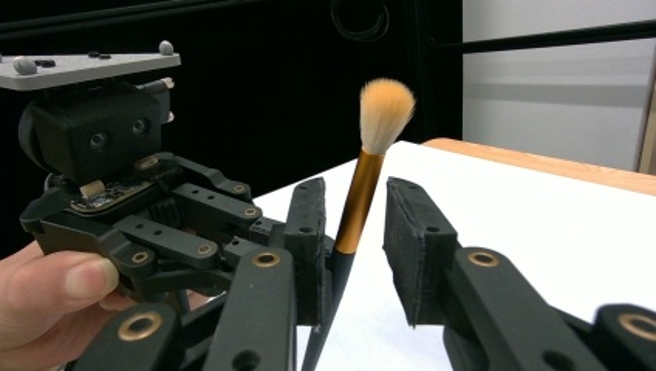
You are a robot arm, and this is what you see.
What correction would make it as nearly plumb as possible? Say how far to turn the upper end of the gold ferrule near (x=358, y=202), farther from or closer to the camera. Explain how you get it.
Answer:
Ends: upper (x=374, y=152); lower (x=342, y=252)
Axis, lower to upper (right, down, forward): [0.20, -0.82, -0.54]
Up: [-0.19, -0.90, -0.40]
Result: Turn it farther from the camera by 10 degrees
